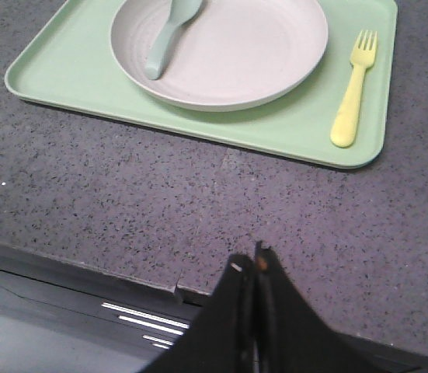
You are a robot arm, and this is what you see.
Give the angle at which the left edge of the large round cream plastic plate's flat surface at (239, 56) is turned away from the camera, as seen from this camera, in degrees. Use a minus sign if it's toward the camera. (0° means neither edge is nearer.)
1
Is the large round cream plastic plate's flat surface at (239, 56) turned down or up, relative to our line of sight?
up
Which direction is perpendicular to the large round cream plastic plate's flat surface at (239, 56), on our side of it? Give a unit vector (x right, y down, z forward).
x=-0.07, y=-0.51, z=-0.86
